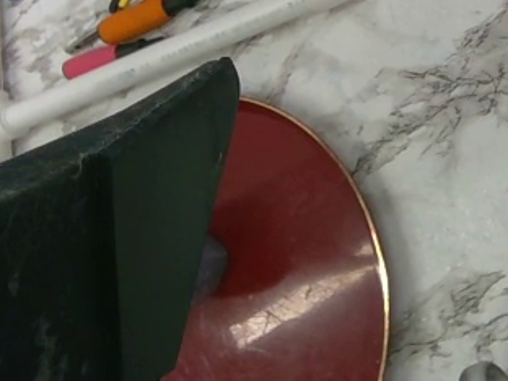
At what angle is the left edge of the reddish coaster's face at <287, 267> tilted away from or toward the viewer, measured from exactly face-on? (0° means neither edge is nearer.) 31 degrees away from the viewer
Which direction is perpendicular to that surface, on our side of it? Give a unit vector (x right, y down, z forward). (-0.56, 0.00, -0.83)
